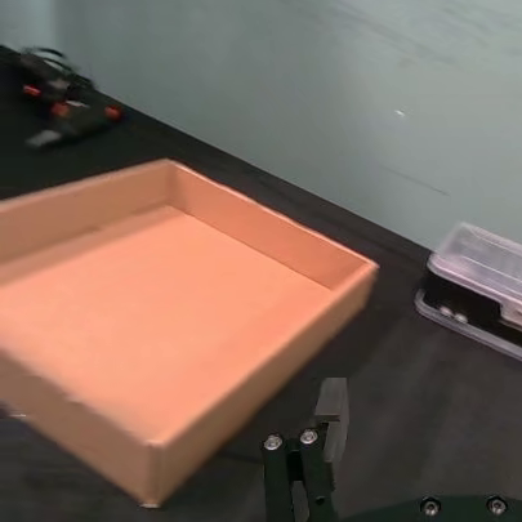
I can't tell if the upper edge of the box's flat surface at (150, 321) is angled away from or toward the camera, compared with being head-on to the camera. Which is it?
Away from the camera.
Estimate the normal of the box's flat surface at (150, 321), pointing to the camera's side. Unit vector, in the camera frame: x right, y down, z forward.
[0.15, -0.82, -0.56]
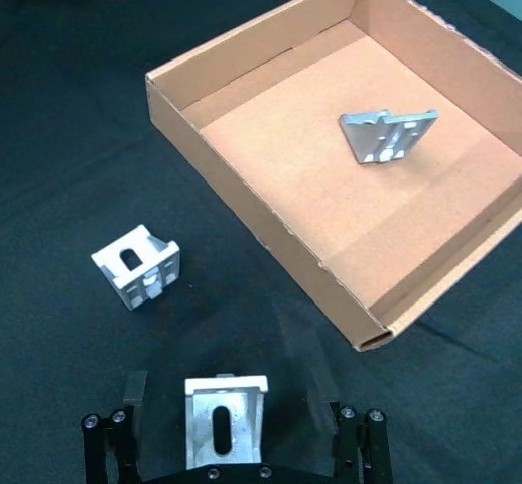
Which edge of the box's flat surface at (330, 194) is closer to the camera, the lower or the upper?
The lower edge.
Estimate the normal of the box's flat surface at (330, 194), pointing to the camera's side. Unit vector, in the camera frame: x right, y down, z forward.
[0.19, -0.42, -0.89]
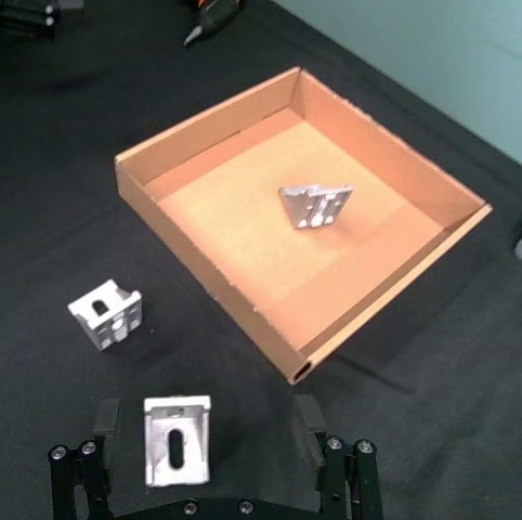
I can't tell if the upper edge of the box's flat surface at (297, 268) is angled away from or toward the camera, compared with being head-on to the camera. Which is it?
Away from the camera.
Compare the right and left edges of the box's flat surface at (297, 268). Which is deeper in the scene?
The right edge.
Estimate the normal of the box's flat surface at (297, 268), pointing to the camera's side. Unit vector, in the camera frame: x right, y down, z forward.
[0.23, -0.52, -0.82]
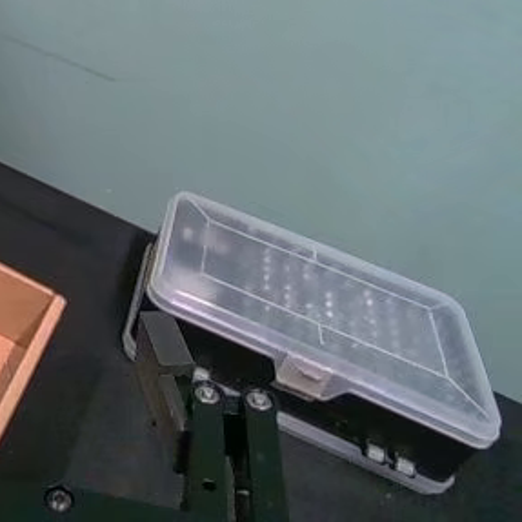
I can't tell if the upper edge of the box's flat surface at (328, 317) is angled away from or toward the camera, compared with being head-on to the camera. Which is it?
Away from the camera.
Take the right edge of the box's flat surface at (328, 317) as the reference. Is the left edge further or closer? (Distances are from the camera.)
Closer.
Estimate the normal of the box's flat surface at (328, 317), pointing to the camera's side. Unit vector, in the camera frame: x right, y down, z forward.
[0.43, -0.68, -0.59]
